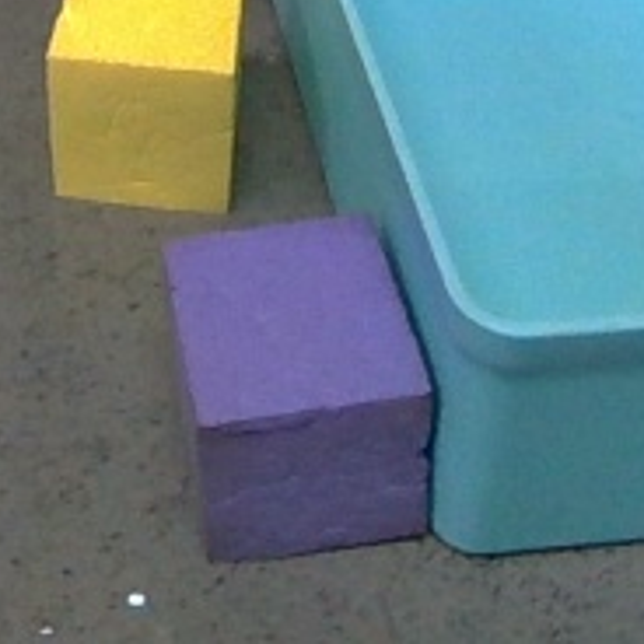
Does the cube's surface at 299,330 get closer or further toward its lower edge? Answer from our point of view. closer
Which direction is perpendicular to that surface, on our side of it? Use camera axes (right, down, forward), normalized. (0.06, -0.62, -0.78)
